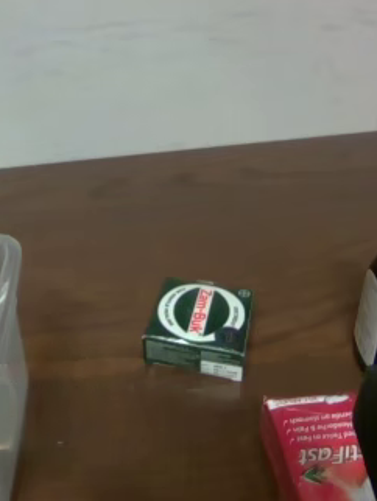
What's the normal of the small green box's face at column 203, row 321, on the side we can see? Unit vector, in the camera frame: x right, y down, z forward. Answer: [0.02, -0.78, -0.63]
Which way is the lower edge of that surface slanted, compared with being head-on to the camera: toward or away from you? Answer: toward
